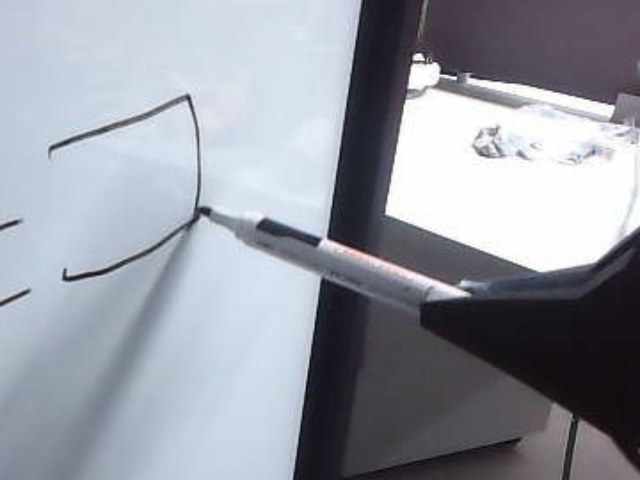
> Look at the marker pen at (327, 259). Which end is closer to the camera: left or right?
The right end
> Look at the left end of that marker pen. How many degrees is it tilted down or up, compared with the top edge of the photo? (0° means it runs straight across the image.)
21 degrees up
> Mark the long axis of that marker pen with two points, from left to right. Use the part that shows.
(199, 209) and (460, 311)
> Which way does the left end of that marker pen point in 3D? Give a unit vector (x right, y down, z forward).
x=-0.87, y=-0.34, z=0.35
